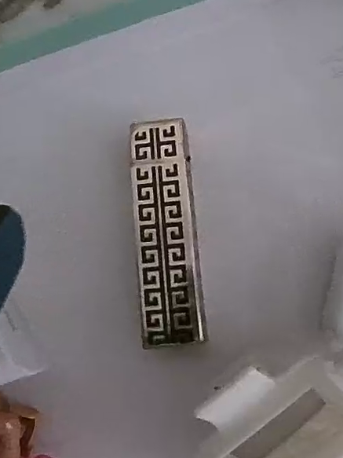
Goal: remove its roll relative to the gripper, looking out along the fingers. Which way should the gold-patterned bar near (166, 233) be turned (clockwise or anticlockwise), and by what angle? turn it 7° clockwise
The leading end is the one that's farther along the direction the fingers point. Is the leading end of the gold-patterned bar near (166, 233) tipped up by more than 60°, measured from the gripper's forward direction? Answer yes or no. no
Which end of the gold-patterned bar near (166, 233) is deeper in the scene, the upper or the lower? upper
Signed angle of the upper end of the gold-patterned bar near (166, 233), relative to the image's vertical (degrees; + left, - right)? 5
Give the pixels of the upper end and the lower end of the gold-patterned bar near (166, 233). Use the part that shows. (156, 120) and (176, 345)
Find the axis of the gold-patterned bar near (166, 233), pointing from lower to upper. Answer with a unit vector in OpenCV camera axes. [-0.09, -0.99, 0.15]
